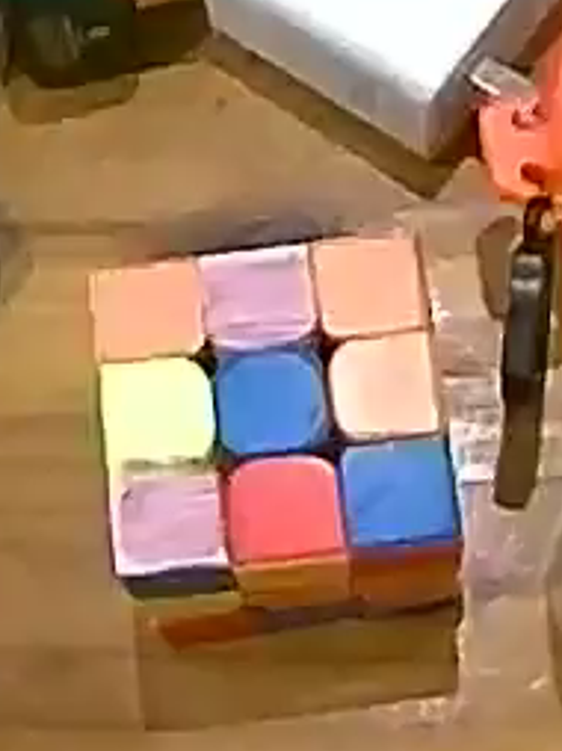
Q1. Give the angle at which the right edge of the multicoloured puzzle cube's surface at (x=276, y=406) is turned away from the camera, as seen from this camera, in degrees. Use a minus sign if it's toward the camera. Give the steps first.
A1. Normal (right, down, forward): [-0.06, -0.33, -0.94]
Result: -4

